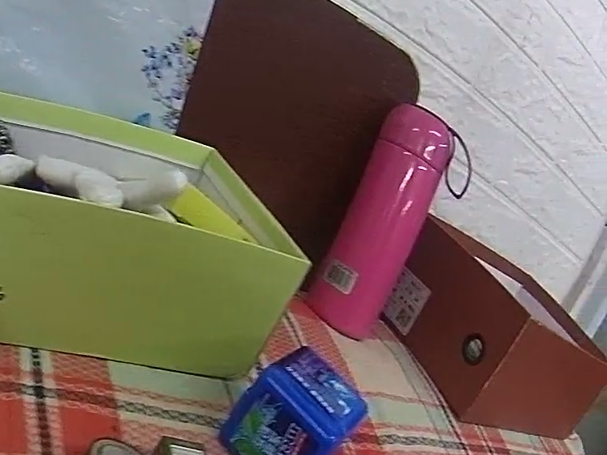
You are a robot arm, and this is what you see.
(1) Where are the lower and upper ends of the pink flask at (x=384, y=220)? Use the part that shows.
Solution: (x=332, y=327) and (x=428, y=111)
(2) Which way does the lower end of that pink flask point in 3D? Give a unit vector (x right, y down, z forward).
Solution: (-0.45, 0.89, 0.03)
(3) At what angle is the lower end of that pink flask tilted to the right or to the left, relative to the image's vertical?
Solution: to the left by 24°
